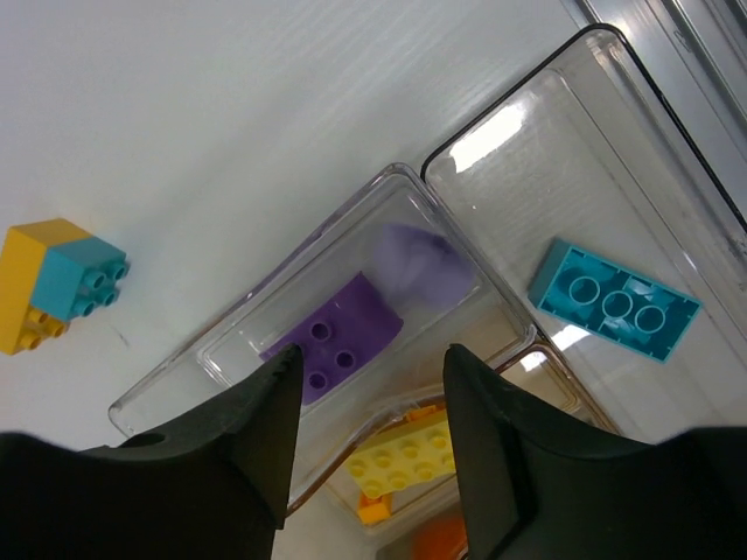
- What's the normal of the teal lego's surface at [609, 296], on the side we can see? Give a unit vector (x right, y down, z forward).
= [-0.17, 0.21, -0.96]
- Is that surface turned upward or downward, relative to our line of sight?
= Downward.
